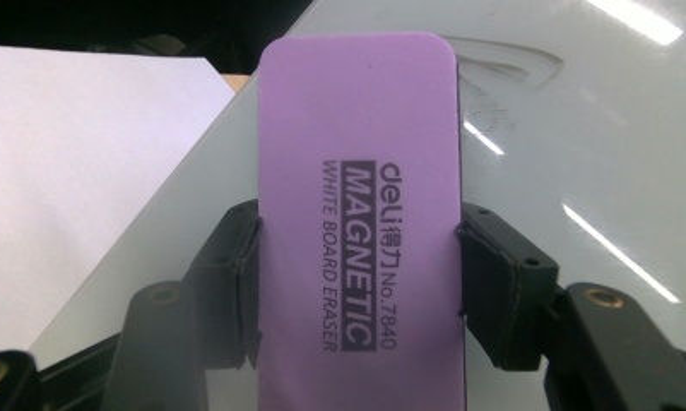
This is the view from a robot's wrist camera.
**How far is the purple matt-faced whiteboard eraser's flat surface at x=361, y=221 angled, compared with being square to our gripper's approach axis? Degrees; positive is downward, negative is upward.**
-18

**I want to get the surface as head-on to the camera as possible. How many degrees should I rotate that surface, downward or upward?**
turn it up by 3 degrees

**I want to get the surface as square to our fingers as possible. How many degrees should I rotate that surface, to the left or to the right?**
turn it right by 5 degrees

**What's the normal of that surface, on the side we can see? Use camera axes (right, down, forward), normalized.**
[-0.02, 0.00, -1.00]

